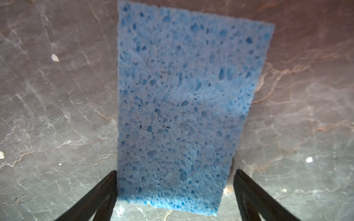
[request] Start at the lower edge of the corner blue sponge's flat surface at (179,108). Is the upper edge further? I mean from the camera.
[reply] No
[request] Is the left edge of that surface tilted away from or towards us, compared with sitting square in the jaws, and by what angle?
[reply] Away by 3°
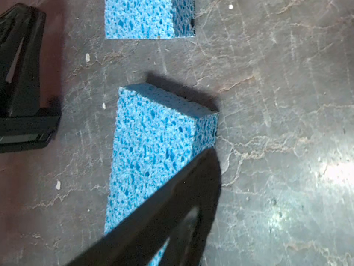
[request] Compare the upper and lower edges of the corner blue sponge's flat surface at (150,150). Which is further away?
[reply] Lower
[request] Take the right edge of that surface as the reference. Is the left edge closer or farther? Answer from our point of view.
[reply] Farther
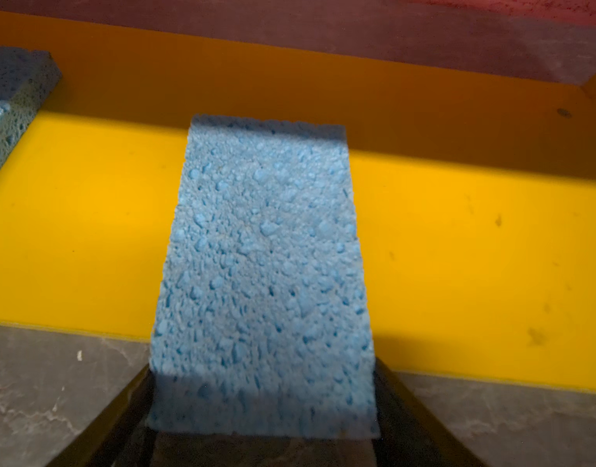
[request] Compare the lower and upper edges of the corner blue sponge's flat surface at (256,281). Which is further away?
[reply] Upper
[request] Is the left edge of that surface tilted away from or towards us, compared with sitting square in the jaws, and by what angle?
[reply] Towards by 3°
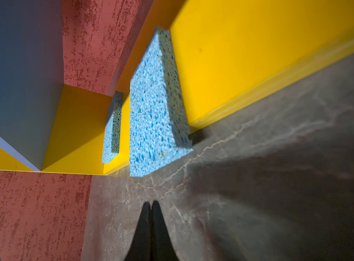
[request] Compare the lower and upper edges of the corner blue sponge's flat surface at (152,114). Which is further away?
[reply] Upper
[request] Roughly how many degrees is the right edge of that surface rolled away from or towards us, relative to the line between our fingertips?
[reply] Towards by 63°
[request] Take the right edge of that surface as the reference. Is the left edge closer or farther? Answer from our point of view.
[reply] Farther
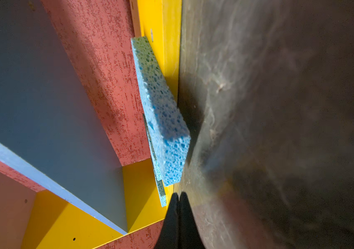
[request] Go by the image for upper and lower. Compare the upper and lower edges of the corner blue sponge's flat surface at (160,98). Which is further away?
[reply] Upper
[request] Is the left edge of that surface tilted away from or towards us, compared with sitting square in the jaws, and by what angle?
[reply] Towards by 1°
